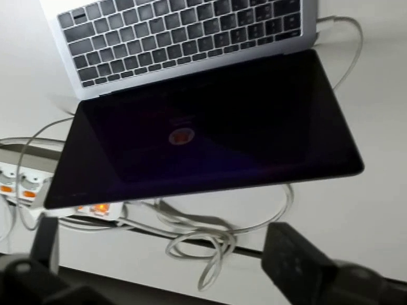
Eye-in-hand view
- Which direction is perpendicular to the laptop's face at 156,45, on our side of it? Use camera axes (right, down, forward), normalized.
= (0.01, 0.55, -0.83)
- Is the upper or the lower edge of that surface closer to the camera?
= The upper edge
